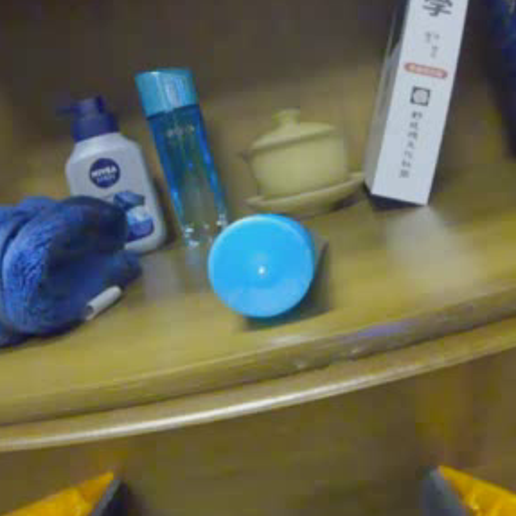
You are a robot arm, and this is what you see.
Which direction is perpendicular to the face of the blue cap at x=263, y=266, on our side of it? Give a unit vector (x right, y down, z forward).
[-0.11, -0.03, -0.99]
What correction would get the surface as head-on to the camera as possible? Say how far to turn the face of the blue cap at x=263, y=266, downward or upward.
turn it downward by 1 degree
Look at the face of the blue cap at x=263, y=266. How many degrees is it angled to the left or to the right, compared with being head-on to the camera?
to the left by 6 degrees
